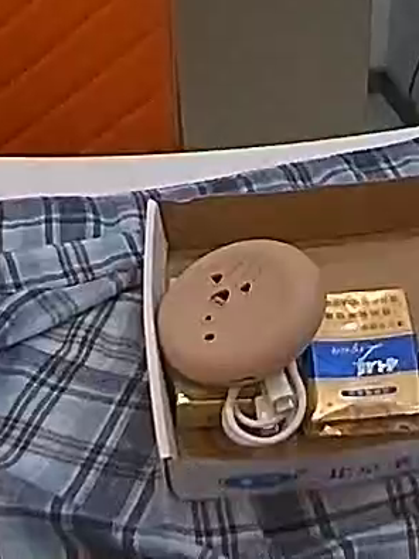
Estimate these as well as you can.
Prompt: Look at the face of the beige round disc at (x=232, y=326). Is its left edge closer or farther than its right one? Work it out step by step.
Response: Normal (right, down, forward): x=-0.47, y=-0.52, z=-0.71
Result: farther

